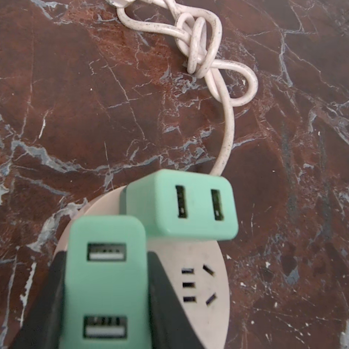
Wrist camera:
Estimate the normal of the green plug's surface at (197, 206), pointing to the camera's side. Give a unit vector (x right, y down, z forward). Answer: x=0.54, y=-0.18, z=-0.82
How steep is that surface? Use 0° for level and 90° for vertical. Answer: 2 degrees
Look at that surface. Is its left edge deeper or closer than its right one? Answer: closer
